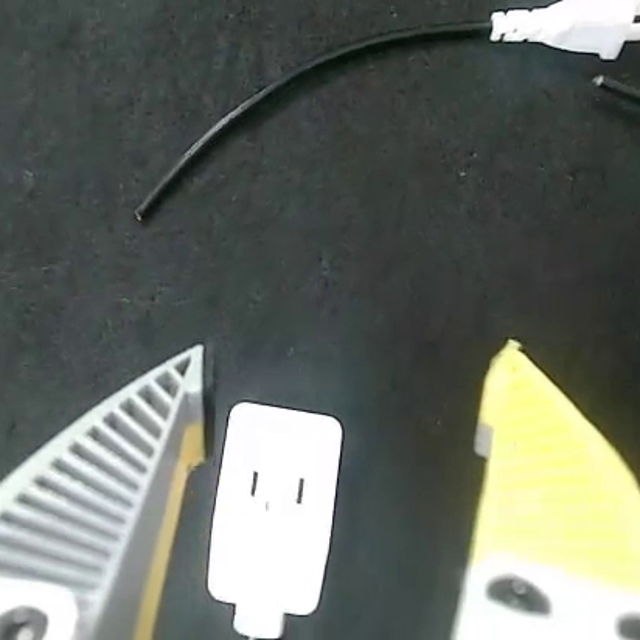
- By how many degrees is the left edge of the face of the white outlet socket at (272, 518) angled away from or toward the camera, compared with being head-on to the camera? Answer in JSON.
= {"direction": "toward", "degrees": 2}
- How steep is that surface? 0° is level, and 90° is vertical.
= 2 degrees
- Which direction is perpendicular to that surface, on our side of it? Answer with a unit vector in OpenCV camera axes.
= (0.11, -0.15, -0.98)
